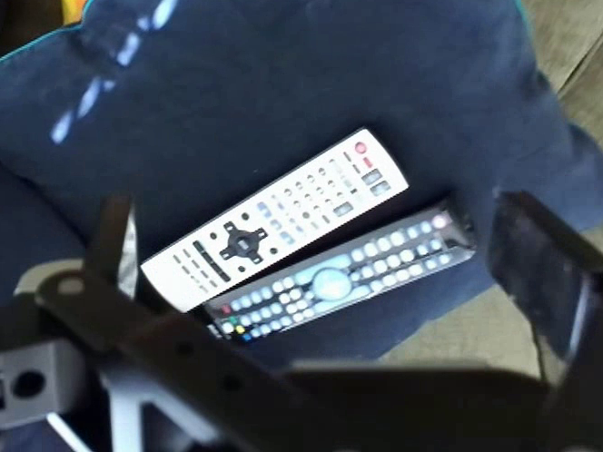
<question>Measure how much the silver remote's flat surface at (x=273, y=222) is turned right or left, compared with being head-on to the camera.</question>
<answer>3 deg left</answer>
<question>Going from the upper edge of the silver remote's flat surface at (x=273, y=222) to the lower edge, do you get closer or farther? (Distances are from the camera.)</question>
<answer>Farther</answer>
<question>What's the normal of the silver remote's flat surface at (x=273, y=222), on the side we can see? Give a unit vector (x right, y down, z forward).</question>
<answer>[-0.01, 0.49, -0.87]</answer>
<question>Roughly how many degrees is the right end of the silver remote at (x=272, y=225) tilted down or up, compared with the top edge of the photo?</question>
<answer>29 deg up</answer>
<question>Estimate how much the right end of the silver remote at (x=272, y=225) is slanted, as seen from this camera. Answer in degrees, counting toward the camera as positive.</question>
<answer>19</answer>
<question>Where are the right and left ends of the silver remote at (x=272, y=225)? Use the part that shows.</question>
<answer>(x=391, y=157) and (x=154, y=292)</answer>
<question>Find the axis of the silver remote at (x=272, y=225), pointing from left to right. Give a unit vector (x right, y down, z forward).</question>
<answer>[0.84, -0.47, -0.28]</answer>
